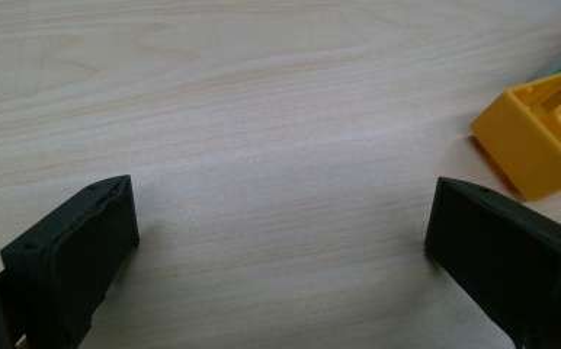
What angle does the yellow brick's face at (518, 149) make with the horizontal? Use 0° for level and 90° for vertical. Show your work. Normal (right, down, forward): (-0.92, 0.26, -0.29)
Up: (0.06, -0.45, -0.89)
Result: 85 deg.
